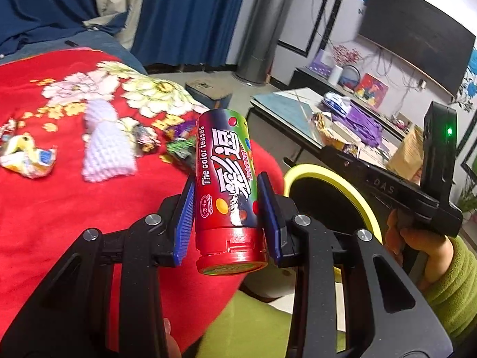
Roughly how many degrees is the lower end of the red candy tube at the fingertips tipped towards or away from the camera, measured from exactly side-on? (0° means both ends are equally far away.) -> towards the camera by 24°
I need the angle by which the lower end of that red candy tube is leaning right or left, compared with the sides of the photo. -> right by 5°
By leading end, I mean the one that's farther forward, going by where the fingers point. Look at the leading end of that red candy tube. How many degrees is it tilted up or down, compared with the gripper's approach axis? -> up by 38°
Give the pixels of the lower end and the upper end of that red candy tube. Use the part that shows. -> x=232, y=275 and x=219, y=108
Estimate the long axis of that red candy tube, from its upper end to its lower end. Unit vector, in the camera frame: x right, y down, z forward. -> [0.10, 0.91, -0.40]
